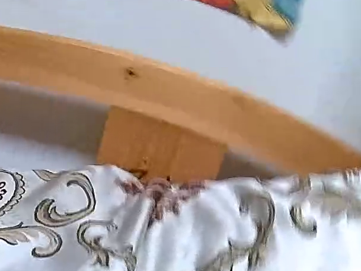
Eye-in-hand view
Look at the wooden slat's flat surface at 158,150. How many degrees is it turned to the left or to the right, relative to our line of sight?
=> 2 degrees right
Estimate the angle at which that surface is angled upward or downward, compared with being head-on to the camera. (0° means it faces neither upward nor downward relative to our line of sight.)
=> 7 degrees down
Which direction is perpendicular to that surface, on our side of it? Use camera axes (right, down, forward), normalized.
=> (0.09, 0.09, -0.99)
